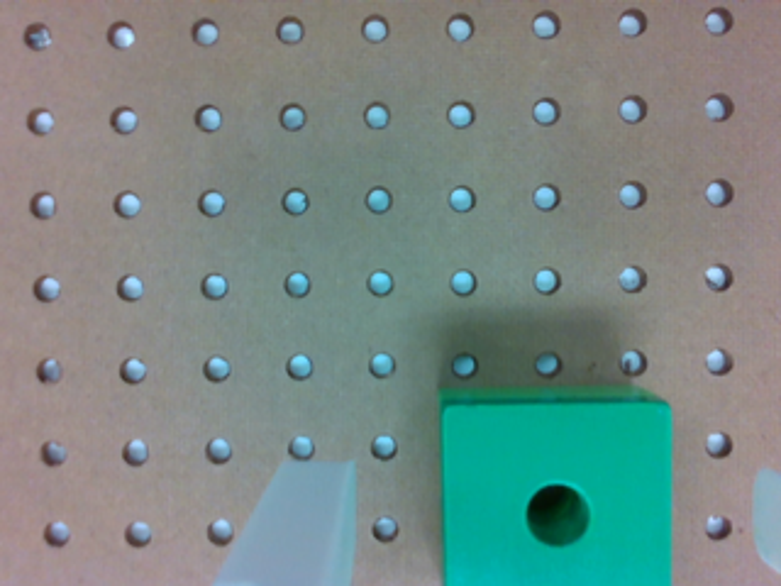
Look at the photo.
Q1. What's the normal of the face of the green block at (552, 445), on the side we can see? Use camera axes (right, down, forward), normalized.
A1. [-0.01, 0.06, -1.00]

